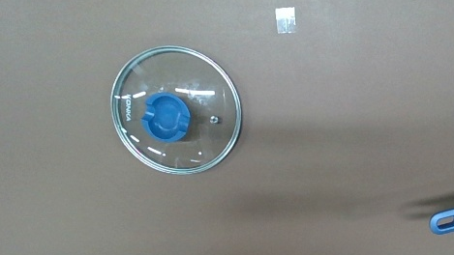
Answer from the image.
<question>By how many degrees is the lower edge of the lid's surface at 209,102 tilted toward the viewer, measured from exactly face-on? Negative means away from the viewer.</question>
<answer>-8</answer>
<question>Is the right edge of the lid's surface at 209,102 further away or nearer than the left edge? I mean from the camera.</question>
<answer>nearer</answer>
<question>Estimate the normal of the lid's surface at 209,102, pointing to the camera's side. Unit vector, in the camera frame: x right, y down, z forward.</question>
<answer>x=-0.17, y=0.19, z=-0.97</answer>
